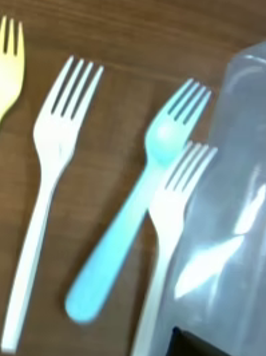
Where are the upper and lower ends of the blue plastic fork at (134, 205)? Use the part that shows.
(196, 81) and (75, 321)
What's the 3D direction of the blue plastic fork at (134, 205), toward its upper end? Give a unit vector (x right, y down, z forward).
(0.41, -0.87, 0.27)
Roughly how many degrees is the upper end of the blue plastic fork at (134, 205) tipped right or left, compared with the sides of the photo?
Right by 27°
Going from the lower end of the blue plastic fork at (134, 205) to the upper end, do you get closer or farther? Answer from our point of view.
Farther
